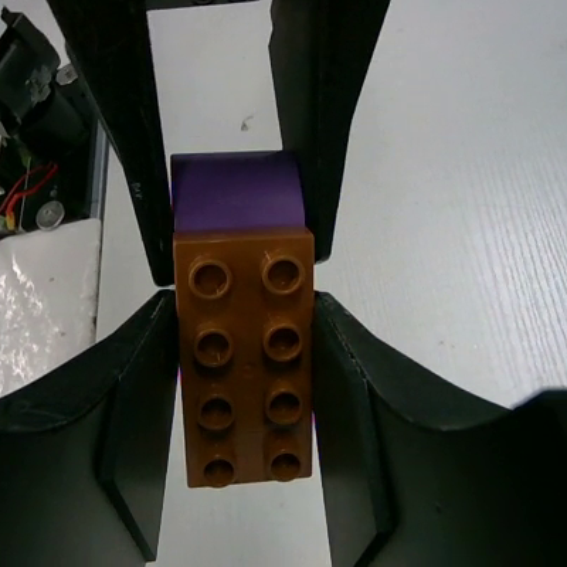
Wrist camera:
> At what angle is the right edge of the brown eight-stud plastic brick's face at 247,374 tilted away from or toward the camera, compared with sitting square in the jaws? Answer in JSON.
{"direction": "away", "degrees": 2}
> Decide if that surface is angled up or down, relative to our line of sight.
Down.
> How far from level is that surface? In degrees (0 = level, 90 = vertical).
42 deg.
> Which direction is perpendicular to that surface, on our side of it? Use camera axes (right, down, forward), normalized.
[0.09, 0.29, -0.95]
